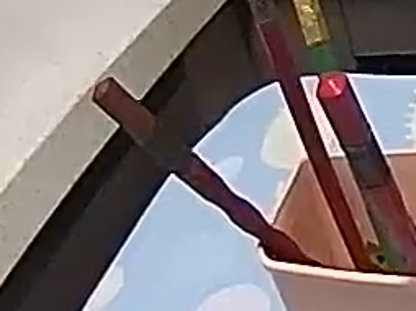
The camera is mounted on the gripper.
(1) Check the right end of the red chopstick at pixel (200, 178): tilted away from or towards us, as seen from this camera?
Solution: away from us
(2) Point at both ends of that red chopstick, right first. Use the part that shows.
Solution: (308, 268) and (95, 85)
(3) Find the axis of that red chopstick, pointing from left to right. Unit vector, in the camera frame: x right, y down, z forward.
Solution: x=0.67, y=0.56, z=0.48
